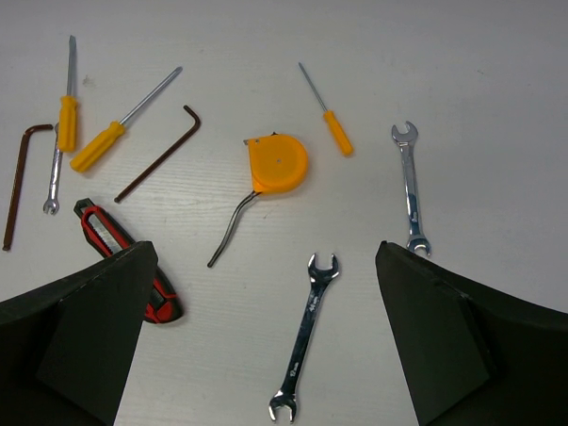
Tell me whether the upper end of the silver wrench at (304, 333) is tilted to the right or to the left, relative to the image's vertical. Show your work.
Ends: upper (327, 252); lower (279, 423)
Result: Right.
